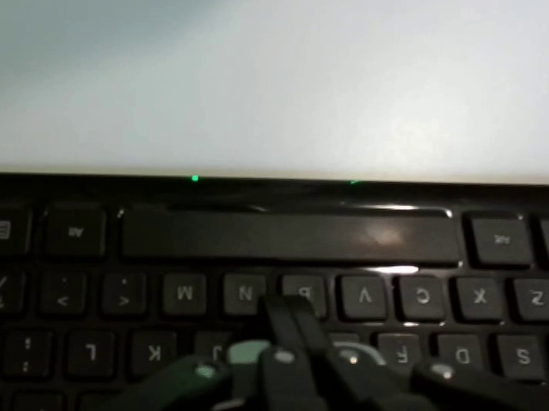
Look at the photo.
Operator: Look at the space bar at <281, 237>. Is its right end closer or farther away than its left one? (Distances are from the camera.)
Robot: Farther away.
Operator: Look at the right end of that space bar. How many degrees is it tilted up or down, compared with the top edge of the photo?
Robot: 1° down.
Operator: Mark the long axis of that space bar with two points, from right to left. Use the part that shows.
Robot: <460, 240> and <121, 235>
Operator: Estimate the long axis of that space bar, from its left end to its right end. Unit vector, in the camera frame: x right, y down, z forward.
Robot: (0.98, 0.02, 0.21)
